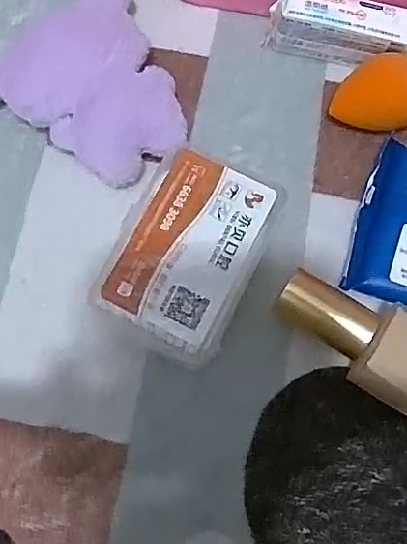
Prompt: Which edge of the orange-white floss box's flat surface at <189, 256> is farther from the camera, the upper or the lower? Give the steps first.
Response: Normal (right, down, forward): (0.07, -0.32, -0.94)
Result: Upper

